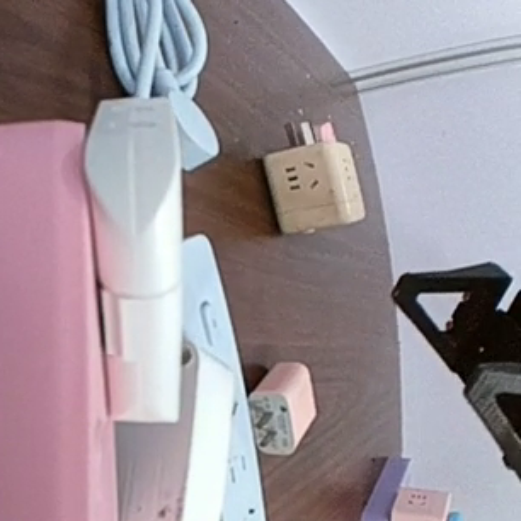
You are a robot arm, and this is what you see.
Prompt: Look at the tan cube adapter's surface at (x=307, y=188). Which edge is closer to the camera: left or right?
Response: right

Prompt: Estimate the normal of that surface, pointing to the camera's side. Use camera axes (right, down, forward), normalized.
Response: (-0.35, 0.12, -0.93)

